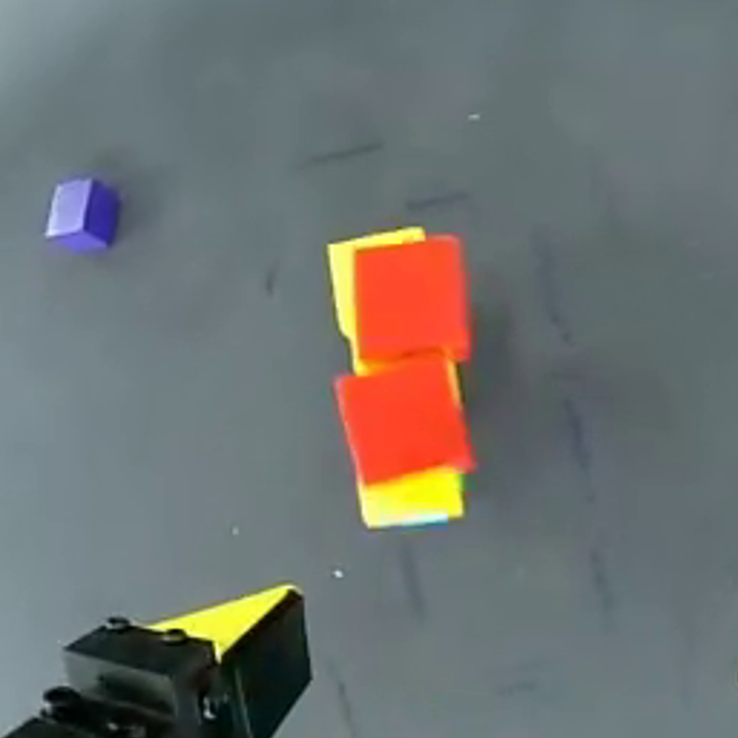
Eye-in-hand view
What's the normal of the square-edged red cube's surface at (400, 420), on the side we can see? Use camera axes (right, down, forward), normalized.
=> x=-0.21, y=-0.12, z=-0.97
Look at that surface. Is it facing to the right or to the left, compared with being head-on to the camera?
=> Left.
